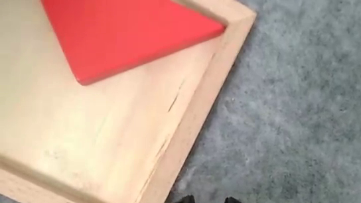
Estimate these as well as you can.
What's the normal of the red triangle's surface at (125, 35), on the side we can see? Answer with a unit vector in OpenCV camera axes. (0.01, -0.18, -0.98)
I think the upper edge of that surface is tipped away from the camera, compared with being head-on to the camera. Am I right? yes
